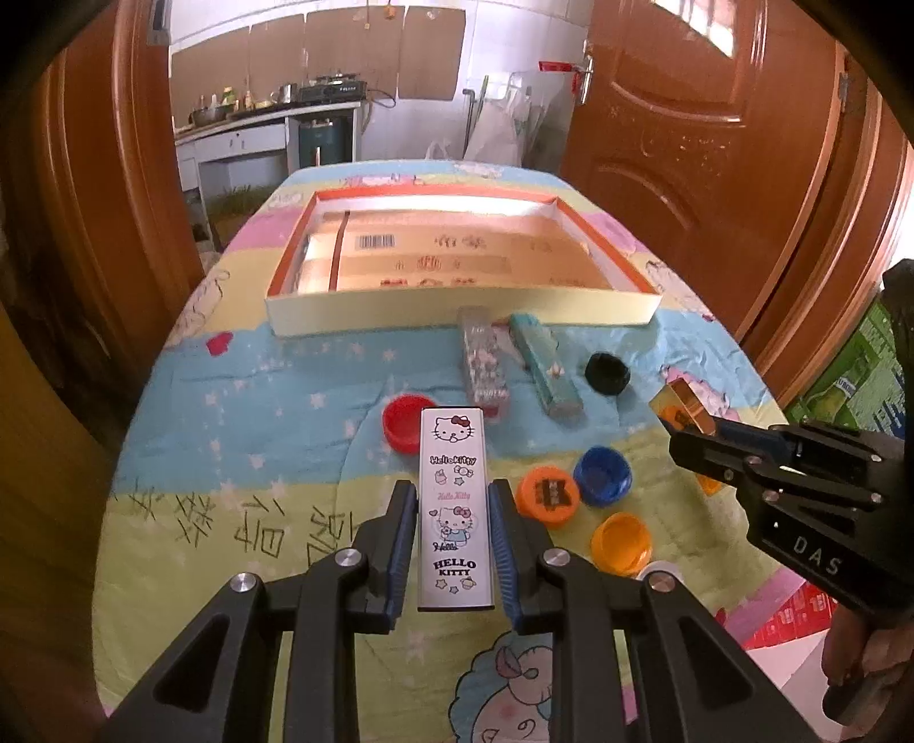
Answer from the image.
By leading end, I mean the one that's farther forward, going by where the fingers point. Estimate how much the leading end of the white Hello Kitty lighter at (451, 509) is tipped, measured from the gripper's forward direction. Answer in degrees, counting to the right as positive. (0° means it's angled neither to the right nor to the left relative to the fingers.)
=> -1
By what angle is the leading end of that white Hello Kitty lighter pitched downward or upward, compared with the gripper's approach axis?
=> Up by 34 degrees
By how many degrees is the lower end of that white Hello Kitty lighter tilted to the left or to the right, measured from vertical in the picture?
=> Right by 1 degree
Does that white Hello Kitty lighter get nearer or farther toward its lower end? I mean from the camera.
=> Nearer
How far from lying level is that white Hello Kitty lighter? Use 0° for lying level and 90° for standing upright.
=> 2 degrees
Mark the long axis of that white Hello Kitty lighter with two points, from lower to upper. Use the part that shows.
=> (453, 610) and (449, 407)
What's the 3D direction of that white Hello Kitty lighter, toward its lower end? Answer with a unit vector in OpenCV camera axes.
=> [0.03, 0.71, -0.71]
